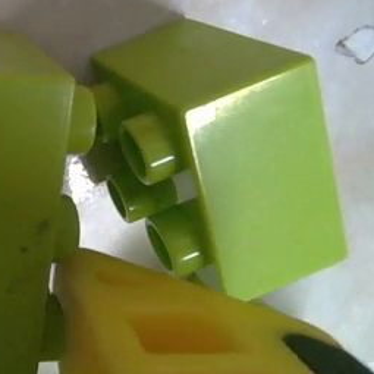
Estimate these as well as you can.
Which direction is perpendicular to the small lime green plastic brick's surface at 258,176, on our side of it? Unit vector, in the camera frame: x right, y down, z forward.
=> [0.46, 0.41, -0.79]
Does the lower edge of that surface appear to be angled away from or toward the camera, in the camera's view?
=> Away from the camera
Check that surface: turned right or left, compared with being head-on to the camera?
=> Right
